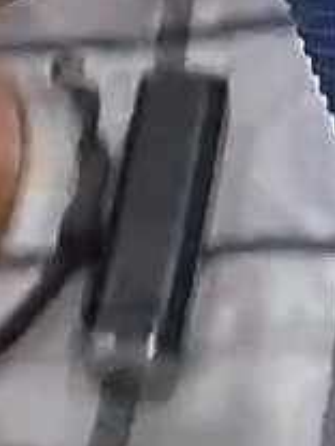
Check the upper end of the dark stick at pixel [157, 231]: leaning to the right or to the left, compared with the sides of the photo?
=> To the right.
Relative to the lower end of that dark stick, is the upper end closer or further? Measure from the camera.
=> Further.
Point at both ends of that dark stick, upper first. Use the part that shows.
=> [183, 67] and [124, 392]
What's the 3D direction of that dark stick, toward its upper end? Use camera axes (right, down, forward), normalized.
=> x=0.12, y=-0.95, z=0.28
